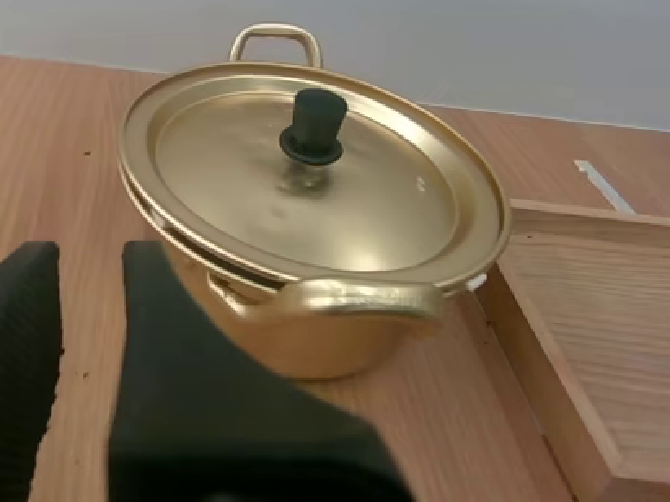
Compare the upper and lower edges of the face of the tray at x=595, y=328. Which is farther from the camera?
The upper edge.
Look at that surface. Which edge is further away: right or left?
The right edge.
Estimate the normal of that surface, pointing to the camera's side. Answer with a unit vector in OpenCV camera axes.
(0.25, -0.73, -0.63)
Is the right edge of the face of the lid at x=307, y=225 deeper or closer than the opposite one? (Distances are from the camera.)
Deeper.
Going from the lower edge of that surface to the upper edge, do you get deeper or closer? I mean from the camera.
Deeper.
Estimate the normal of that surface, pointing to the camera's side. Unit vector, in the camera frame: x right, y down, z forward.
(0.25, -0.74, -0.62)
